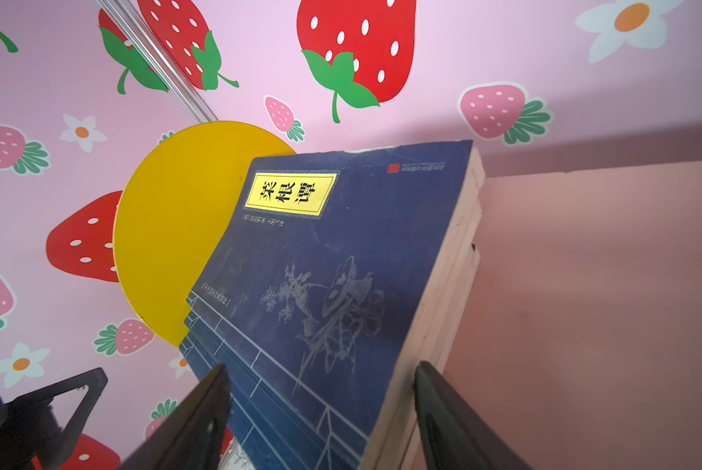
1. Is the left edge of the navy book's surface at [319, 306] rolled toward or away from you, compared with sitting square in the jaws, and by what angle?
Away by 38 deg.
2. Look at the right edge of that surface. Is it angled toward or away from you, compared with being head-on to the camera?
Toward.
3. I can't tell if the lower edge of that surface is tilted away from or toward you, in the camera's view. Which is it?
Toward.
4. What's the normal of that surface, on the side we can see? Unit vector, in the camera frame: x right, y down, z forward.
(-0.54, -0.44, -0.72)
